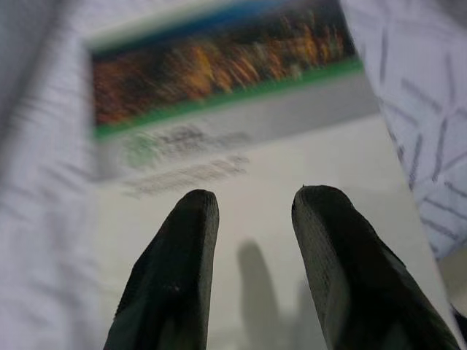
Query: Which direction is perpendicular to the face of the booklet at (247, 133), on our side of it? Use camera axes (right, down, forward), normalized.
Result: [-0.17, -0.23, -0.96]
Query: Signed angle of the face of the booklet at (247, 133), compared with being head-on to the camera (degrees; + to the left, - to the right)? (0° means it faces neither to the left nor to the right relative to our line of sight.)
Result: 8
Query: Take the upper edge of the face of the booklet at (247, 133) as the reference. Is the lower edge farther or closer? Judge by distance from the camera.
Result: Closer
